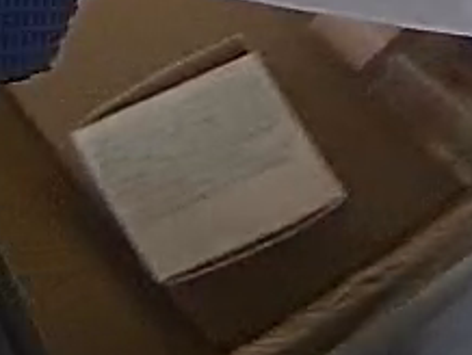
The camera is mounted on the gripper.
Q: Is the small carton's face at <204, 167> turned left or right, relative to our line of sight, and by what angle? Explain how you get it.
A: Normal (right, down, forward): [-0.07, -0.01, -1.00]
Result: 5° left
